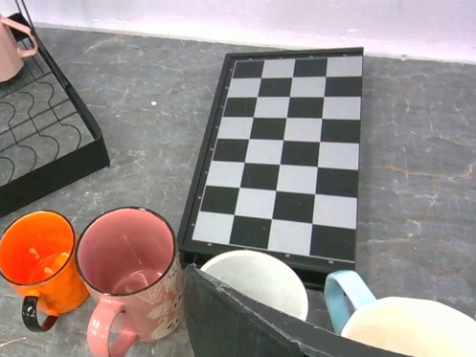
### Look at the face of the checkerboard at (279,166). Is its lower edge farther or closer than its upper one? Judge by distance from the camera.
Closer.

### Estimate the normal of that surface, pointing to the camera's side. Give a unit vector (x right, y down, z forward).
x=0.00, y=-0.64, z=-0.77

